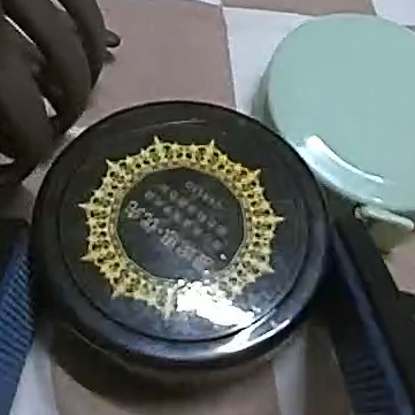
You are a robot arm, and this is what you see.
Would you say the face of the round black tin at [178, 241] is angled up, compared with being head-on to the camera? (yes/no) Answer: yes
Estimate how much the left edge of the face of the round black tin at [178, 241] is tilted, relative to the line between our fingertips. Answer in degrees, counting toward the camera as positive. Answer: 1
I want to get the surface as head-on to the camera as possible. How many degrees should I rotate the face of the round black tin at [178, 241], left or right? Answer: turn it left by 3°
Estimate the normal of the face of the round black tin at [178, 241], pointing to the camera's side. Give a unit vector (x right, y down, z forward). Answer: [0.08, -0.42, -0.90]
